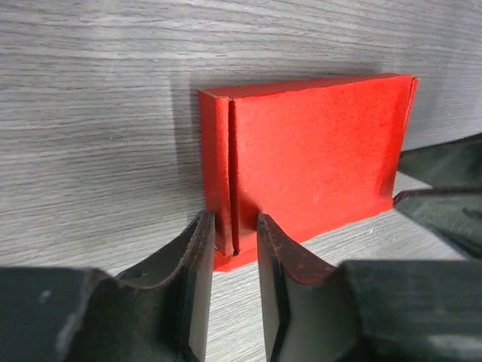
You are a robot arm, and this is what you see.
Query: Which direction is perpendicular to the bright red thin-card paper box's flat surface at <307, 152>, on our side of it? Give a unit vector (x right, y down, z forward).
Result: (0.50, 0.36, -0.79)
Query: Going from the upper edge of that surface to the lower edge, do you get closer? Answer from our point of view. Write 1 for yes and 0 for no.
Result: 0
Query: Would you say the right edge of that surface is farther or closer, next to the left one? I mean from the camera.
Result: farther
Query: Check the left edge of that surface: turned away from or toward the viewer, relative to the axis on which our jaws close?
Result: toward the viewer
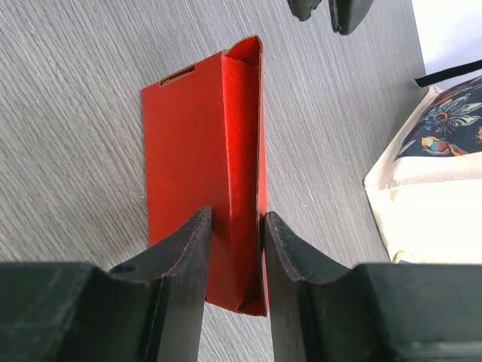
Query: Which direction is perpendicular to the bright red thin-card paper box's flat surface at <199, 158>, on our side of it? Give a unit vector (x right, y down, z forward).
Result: (-0.69, 0.06, -0.72)
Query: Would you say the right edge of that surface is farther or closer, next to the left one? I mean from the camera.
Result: closer
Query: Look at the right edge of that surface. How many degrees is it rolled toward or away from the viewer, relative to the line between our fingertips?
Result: toward the viewer by 43°
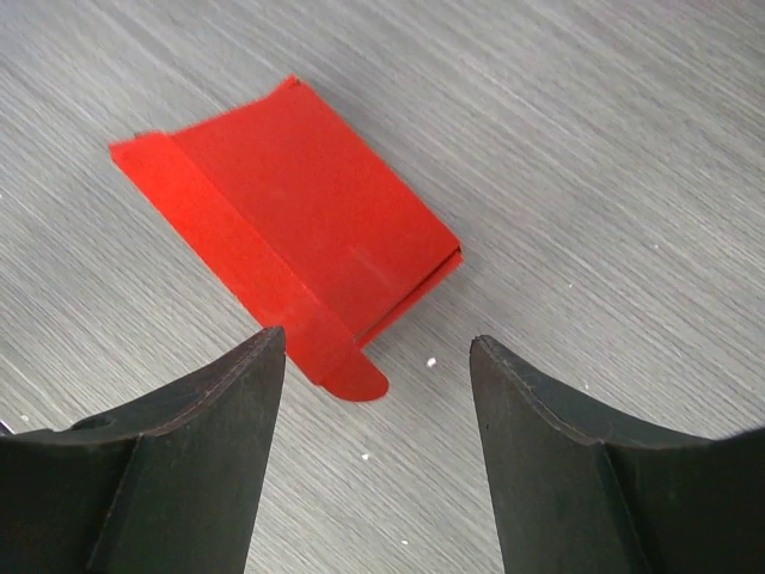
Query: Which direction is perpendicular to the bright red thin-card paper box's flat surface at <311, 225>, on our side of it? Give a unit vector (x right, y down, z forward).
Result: (0.38, -0.46, -0.80)
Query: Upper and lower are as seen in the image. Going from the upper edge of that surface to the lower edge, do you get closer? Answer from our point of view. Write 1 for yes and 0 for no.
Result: 1
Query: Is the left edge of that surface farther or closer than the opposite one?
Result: closer
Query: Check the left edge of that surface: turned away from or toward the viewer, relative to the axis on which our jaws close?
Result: toward the viewer
